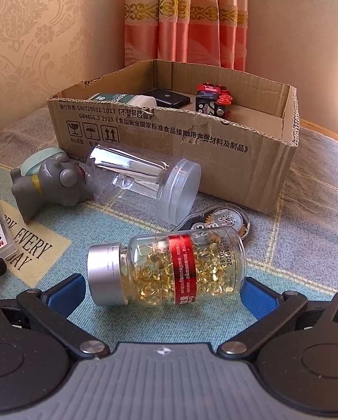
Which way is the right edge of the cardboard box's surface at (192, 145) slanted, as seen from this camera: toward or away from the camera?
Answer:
toward
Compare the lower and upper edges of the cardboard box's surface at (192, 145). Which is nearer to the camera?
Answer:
upper
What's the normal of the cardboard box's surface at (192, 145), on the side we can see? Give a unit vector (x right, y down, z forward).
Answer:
x=-0.41, y=0.64, z=-0.65
